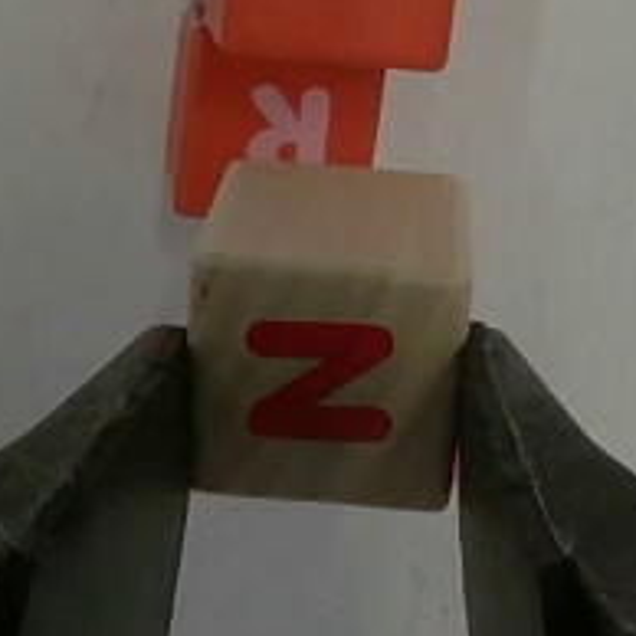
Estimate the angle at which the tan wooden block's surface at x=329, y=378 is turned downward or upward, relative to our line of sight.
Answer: down by 25°
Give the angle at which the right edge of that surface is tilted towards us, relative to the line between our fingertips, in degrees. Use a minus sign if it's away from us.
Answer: -2
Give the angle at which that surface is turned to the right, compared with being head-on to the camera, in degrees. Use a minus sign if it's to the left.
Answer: 0
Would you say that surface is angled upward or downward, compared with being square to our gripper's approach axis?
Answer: up
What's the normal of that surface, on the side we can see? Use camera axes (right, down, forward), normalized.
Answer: (-0.01, 0.39, -0.92)
